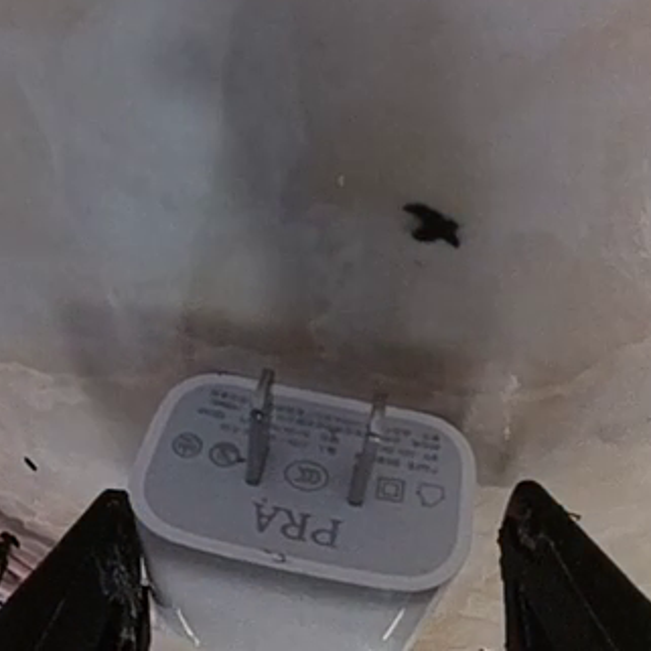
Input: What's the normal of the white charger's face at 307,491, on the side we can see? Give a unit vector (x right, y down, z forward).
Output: x=0.16, y=-0.52, z=-0.84
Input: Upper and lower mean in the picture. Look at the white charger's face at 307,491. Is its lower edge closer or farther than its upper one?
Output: Closer.
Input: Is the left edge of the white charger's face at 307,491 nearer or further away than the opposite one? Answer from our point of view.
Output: Nearer.
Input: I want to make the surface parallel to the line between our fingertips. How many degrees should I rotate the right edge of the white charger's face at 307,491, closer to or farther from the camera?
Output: Turn it closer to the camera by 10 degrees.
